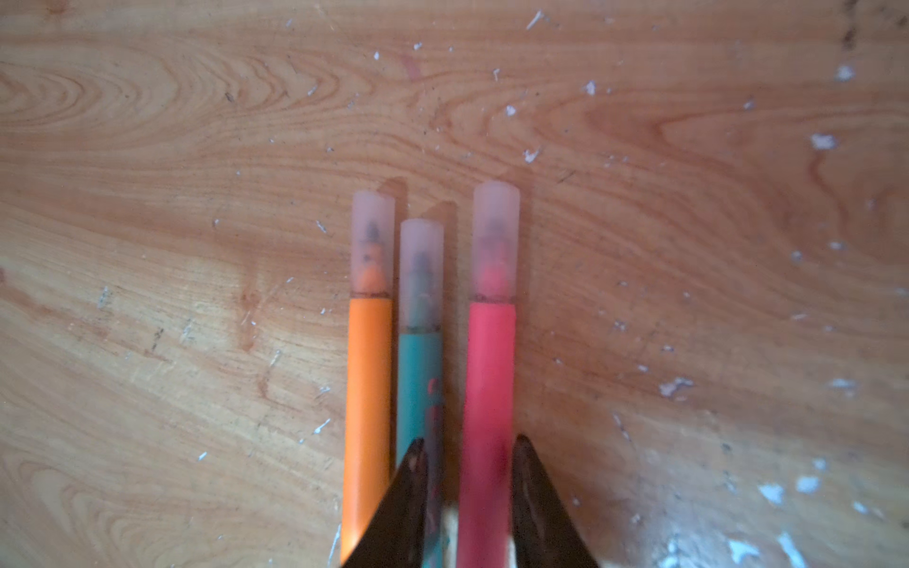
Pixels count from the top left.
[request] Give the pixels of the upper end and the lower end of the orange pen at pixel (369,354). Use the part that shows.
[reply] (372,191) and (366,558)
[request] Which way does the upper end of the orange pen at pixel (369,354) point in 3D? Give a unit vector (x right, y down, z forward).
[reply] (-0.01, -1.00, 0.09)
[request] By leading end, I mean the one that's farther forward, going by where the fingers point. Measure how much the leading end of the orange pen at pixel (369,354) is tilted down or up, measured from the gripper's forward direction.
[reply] up by 56°
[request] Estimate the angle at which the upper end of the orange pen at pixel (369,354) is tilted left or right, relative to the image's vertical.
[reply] right by 1°
